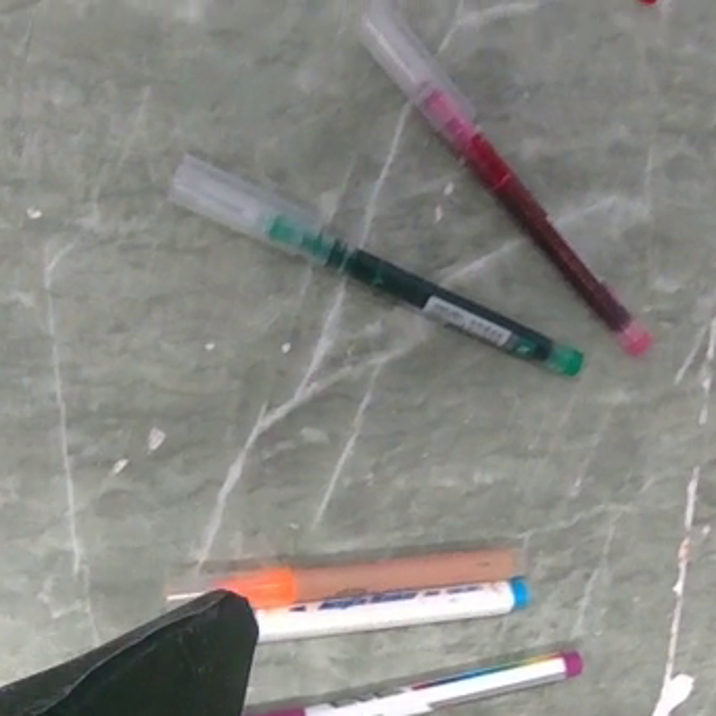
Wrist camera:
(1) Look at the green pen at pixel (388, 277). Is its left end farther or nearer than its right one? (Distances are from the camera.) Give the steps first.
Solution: Ends: left (175, 173); right (578, 371)
Axis, right to left (right, down, forward): x=-0.91, y=-0.40, z=-0.15
Result: Nearer
